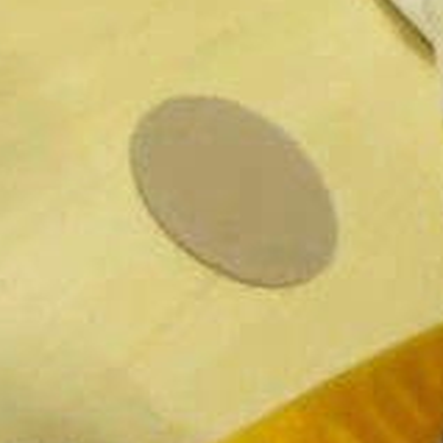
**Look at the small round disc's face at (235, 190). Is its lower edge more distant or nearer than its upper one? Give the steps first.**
Normal (right, down, forward): [0.49, -0.51, -0.71]
Result: Nearer

